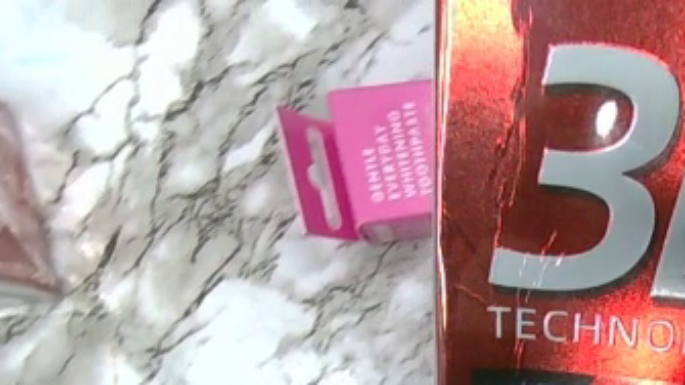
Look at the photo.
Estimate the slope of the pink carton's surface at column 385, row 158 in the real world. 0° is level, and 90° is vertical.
1°.
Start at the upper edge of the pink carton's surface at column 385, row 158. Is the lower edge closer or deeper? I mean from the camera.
Closer.
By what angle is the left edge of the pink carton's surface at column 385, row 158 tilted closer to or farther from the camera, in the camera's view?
Farther from the camera by 6°.
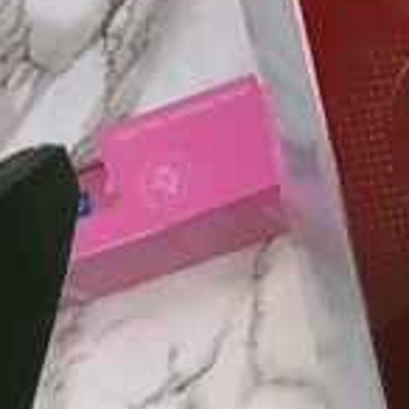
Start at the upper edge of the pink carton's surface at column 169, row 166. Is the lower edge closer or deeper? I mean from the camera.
Closer.
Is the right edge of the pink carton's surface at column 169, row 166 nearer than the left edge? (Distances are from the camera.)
Yes.
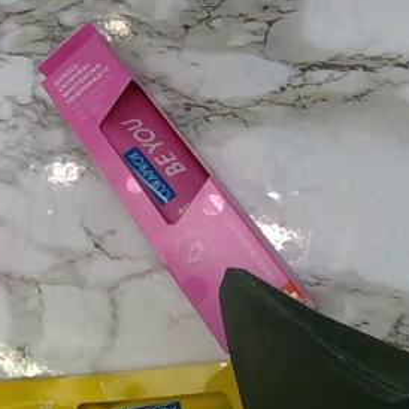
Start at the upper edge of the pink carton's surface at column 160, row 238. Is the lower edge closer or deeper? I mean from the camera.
Closer.
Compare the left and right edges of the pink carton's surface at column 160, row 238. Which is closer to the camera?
The right edge.
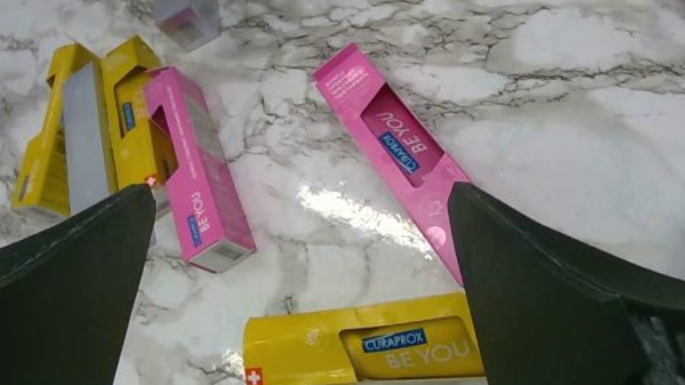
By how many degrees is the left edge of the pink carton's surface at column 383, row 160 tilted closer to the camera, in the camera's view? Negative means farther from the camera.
-23
